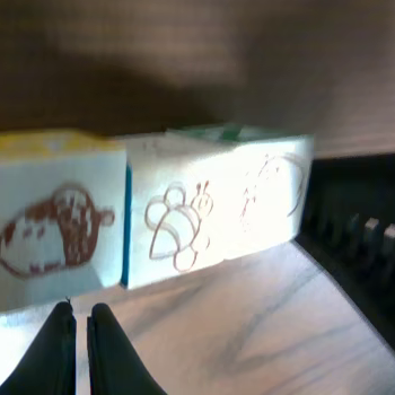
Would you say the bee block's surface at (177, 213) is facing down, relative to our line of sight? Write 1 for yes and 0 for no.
1
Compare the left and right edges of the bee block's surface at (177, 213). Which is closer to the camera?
Left.
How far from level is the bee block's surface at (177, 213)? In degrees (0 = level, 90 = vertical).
1°.
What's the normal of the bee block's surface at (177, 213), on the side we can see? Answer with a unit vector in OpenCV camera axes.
x=0.67, y=0.26, z=-0.69
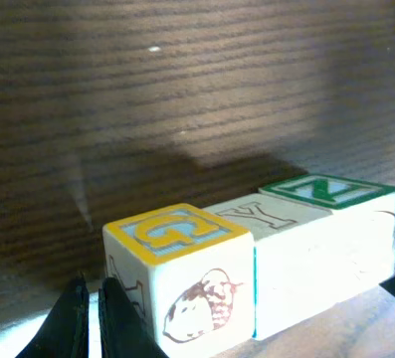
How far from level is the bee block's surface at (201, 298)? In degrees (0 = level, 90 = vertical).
3°.
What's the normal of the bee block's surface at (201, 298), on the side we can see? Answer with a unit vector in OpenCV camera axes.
x=0.59, y=0.14, z=-0.80
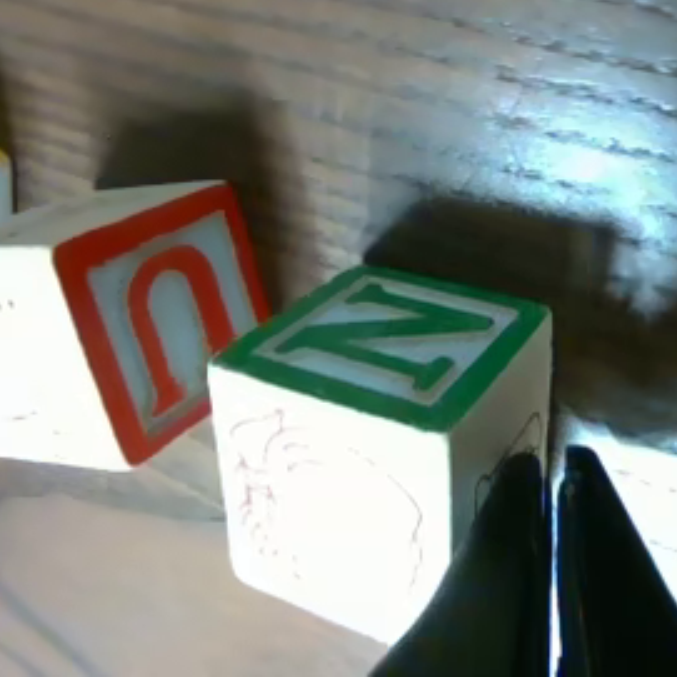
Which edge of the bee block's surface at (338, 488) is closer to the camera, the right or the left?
Right.
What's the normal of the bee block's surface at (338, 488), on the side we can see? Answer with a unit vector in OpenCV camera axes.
x=-0.54, y=0.40, z=-0.74
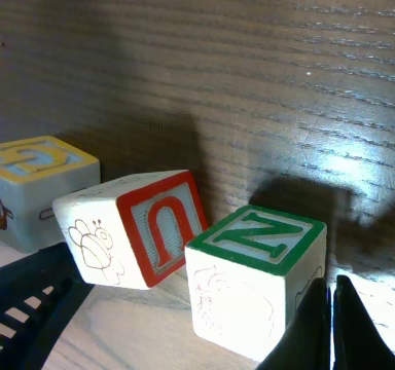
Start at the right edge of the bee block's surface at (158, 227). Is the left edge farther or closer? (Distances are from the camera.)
Closer.
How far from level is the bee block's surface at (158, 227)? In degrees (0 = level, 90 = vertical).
81°.
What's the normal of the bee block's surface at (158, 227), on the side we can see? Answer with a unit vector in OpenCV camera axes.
x=0.61, y=0.01, z=-0.80
